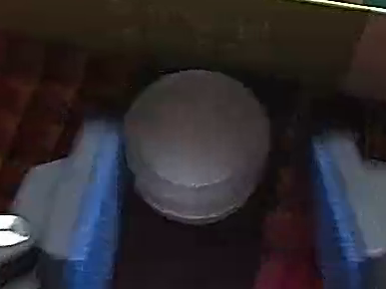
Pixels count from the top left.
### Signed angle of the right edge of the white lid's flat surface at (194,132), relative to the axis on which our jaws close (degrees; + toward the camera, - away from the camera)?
1

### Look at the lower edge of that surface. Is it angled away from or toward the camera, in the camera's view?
Toward

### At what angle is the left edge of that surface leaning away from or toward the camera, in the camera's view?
Away by 2 deg

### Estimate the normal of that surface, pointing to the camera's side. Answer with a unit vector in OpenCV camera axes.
[-0.04, -0.30, -0.95]

